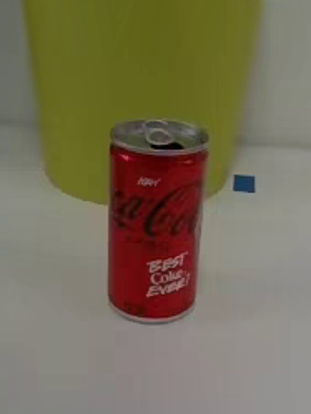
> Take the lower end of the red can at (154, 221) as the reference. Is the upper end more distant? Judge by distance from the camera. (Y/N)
N
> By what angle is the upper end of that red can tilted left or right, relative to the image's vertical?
3 degrees right
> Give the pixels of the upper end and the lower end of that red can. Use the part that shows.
(160, 119) and (148, 321)
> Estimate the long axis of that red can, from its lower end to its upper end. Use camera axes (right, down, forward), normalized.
[0.06, -0.91, -0.41]
